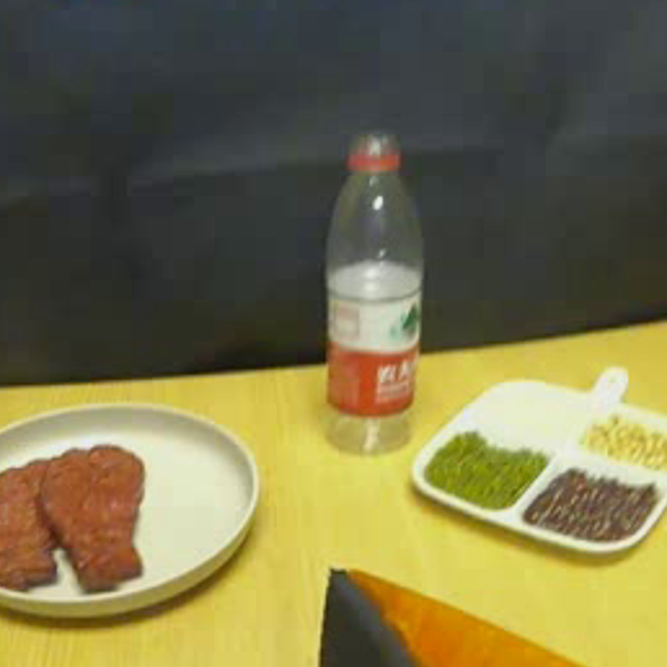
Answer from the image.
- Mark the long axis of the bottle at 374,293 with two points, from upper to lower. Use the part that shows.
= 371,133 and 367,453
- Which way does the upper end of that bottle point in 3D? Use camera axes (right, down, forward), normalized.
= x=0.01, y=-0.96, z=-0.29
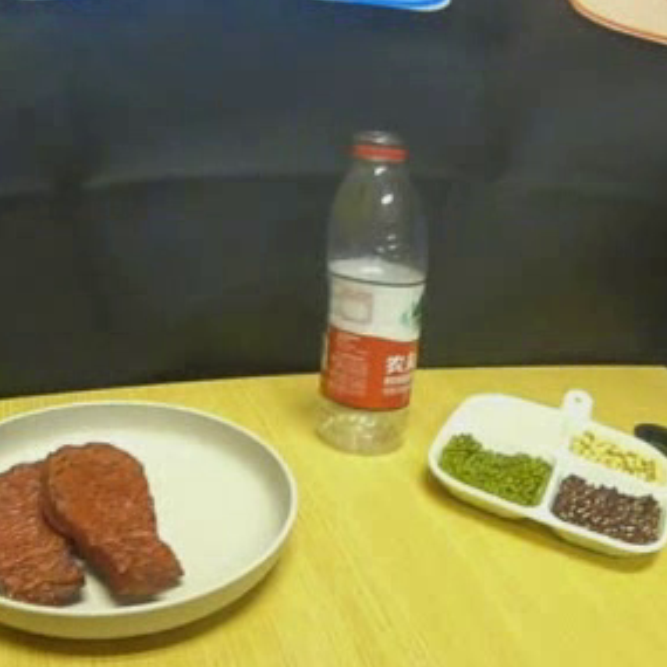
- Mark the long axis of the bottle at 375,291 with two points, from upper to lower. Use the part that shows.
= 375,131 and 359,453
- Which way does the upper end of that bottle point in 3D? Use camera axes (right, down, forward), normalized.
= x=0.09, y=-0.98, z=-0.16
